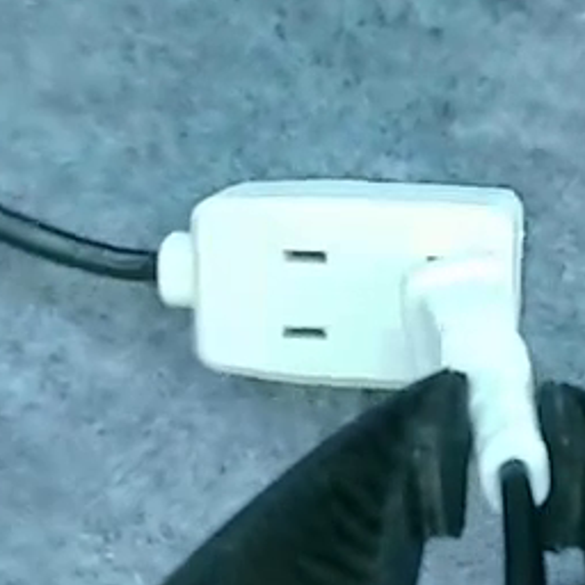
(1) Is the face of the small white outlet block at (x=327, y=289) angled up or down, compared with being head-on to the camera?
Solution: down
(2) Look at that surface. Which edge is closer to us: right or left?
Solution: the right edge
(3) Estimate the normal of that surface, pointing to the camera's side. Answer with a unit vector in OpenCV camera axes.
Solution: x=-0.21, y=0.43, z=-0.88
